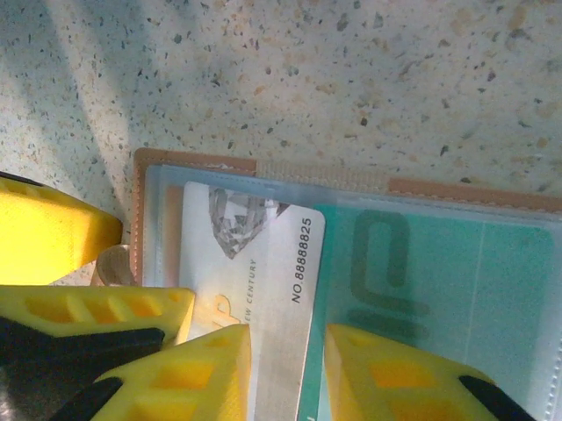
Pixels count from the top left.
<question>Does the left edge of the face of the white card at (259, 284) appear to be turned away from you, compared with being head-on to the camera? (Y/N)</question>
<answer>Y</answer>
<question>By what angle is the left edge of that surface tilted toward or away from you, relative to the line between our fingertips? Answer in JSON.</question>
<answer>{"direction": "away", "degrees": 31}</answer>
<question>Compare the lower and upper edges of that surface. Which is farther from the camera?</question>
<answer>lower</answer>
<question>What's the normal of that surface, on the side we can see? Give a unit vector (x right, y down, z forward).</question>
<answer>[-0.52, 0.07, -0.85]</answer>
